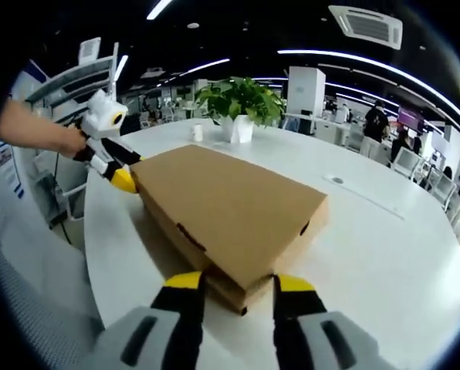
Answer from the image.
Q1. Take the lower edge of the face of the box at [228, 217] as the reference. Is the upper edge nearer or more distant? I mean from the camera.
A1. More distant

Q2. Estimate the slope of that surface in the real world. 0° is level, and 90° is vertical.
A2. 2 deg

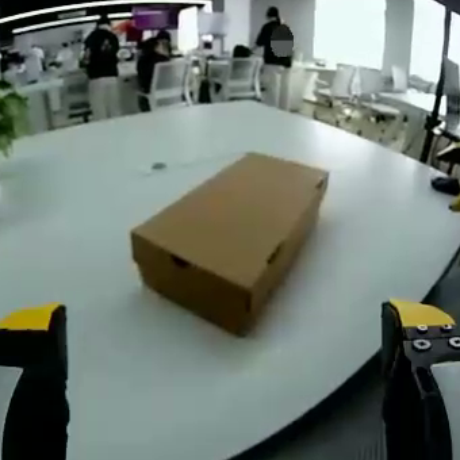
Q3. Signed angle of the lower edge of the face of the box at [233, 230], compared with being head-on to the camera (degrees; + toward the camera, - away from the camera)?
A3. 52

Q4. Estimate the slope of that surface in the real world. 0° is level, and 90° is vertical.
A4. 1 deg

